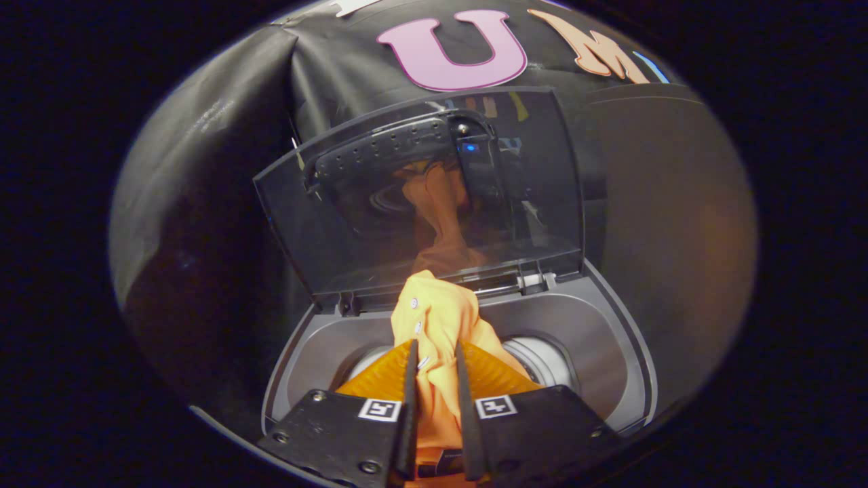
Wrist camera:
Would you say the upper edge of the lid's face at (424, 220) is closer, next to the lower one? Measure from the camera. yes
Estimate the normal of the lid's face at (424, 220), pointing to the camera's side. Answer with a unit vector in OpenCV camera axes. [-0.09, 0.38, -0.92]
